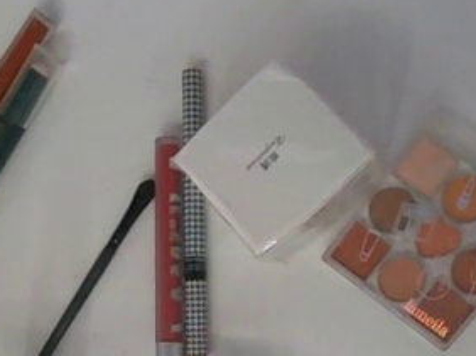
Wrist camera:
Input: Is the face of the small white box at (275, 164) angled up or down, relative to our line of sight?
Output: up
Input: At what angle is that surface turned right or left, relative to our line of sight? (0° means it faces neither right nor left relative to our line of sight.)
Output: 12 degrees left
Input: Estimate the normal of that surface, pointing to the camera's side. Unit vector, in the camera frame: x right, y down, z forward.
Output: (-0.25, -0.20, -0.95)
